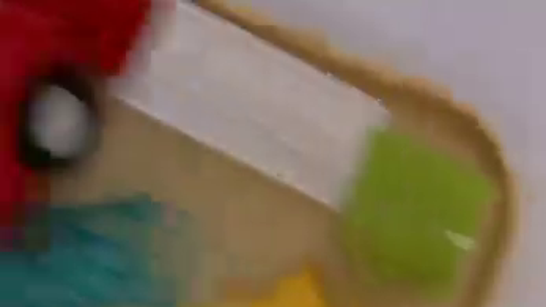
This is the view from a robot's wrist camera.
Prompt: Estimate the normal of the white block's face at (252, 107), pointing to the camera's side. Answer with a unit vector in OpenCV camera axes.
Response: (-0.26, -0.18, -0.95)

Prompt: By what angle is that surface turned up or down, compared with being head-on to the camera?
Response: up by 14 degrees

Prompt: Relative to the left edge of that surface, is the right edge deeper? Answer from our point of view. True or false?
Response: false

